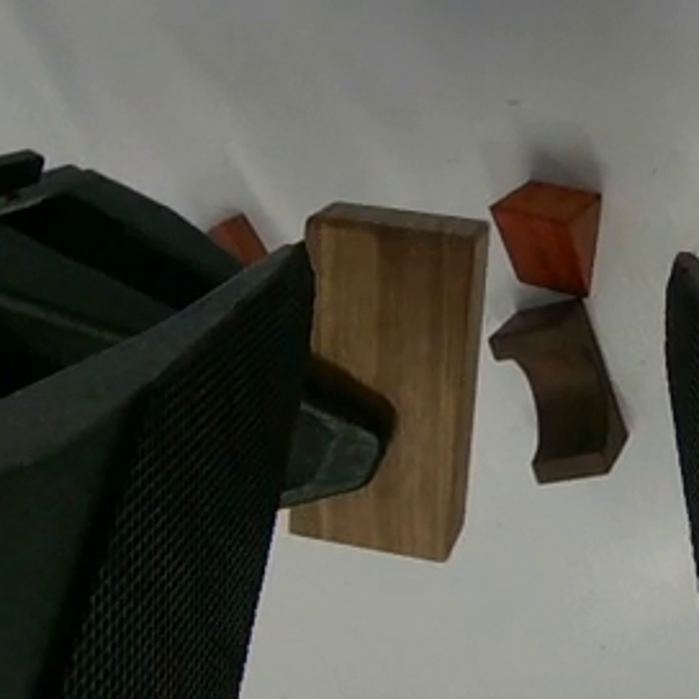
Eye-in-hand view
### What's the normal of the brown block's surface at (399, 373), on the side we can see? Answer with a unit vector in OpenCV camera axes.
[-0.35, 0.32, -0.88]

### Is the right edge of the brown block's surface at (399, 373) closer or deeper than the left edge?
closer

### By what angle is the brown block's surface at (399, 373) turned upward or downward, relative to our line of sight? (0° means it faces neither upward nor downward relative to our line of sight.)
21 deg downward

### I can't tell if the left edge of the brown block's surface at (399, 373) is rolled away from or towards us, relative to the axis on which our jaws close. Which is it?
away from us

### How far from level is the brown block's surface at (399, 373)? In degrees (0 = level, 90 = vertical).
10 deg

